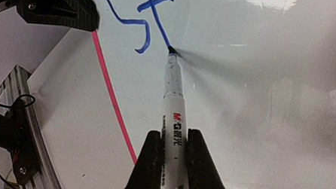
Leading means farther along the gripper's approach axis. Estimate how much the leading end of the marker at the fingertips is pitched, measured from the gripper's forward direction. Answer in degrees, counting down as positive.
-1
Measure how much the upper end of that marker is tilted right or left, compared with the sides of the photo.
1 degree left
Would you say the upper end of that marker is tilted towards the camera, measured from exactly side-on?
no
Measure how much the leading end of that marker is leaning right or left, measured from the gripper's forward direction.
1 degree left
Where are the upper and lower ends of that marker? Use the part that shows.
(173, 46) and (174, 188)
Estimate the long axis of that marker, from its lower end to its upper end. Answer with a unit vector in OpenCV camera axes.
x=0.01, y=-0.73, z=0.69
